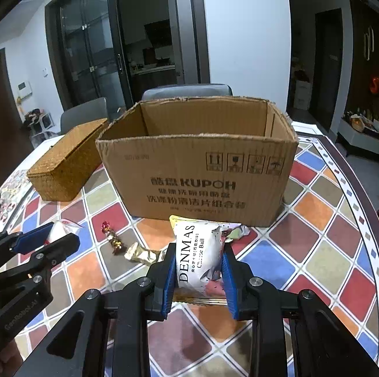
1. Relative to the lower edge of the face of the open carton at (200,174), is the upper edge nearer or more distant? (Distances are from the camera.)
Nearer.
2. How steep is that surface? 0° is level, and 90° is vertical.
88 degrees.
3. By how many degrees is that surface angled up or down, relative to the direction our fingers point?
Down by 34 degrees.
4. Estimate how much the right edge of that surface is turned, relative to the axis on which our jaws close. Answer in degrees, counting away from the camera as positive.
-9
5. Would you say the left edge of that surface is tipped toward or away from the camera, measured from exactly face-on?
Away.
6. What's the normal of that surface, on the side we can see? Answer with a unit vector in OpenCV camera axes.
(-0.19, 0.71, -0.68)
